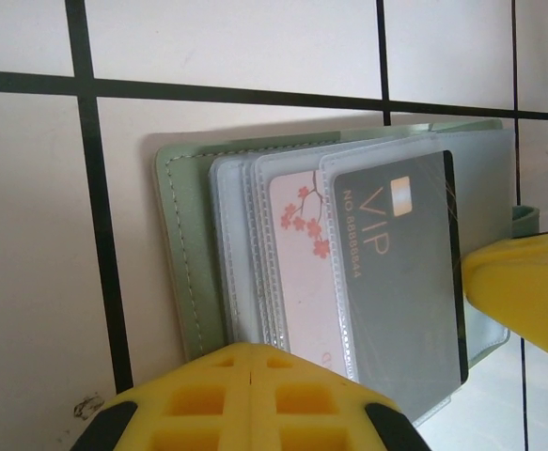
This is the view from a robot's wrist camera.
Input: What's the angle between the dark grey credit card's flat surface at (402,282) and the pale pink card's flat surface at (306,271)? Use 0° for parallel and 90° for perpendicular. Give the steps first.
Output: Normal (right, down, forward): x=0.59, y=0.03, z=-0.81
Other normal: x=0.54, y=0.06, z=-0.84
Result: 4 degrees
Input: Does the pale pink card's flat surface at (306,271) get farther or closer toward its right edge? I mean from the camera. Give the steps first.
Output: Normal (right, down, forward): x=0.54, y=0.06, z=-0.84
Result: farther
